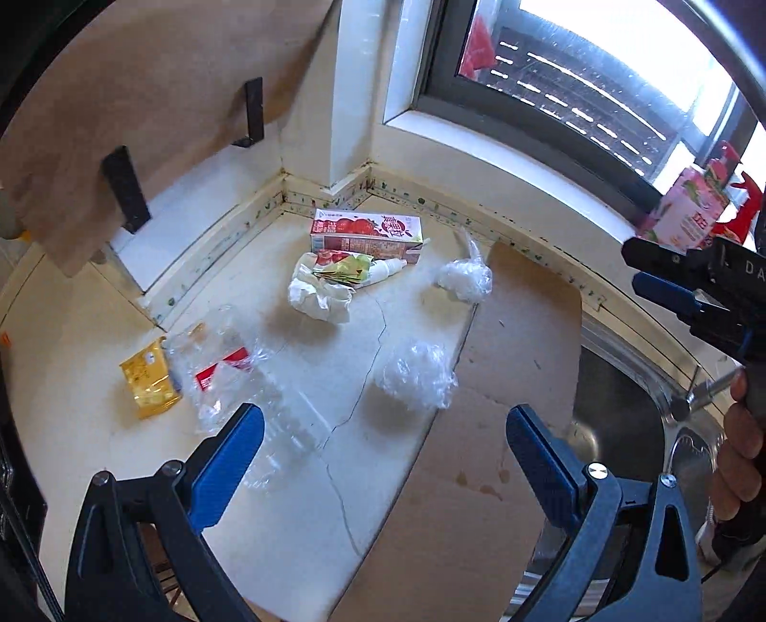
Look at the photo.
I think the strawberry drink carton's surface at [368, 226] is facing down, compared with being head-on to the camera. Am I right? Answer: nope
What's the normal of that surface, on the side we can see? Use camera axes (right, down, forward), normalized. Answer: (0.13, -0.53, -0.84)
